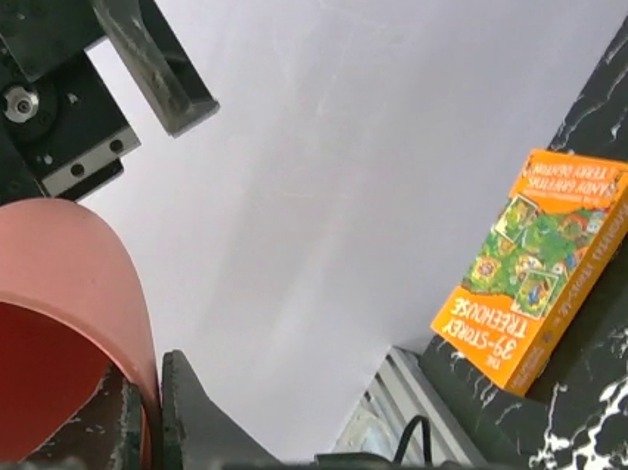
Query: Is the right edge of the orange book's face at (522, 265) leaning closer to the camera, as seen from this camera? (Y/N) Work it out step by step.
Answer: Normal (right, down, forward): [-0.89, -0.34, -0.30]
Result: Y
